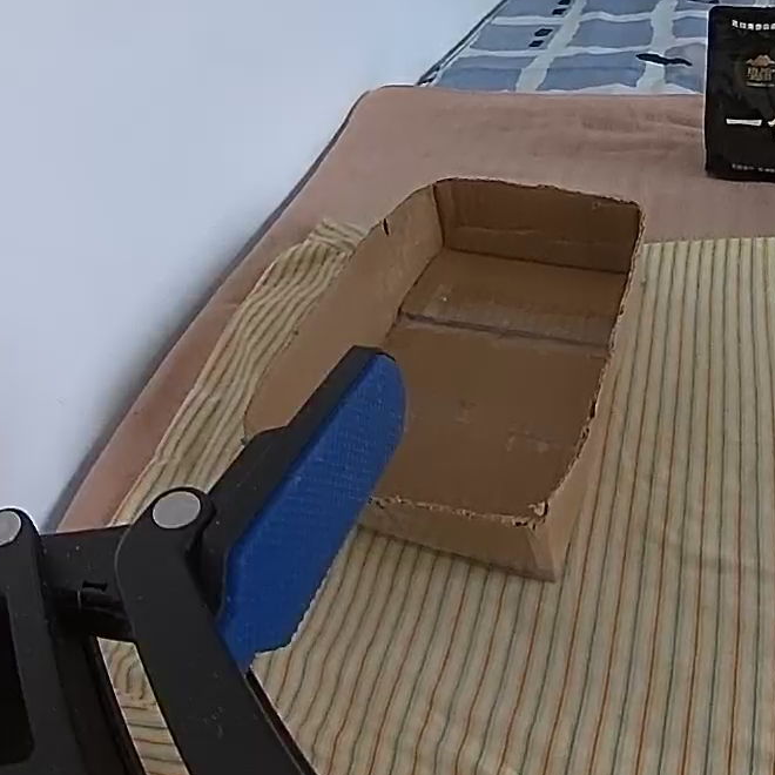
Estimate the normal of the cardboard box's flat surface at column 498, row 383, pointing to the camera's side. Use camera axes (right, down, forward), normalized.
(-0.23, -0.67, -0.70)
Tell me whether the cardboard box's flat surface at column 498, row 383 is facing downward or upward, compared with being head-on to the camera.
up
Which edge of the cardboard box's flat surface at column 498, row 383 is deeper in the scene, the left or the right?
left
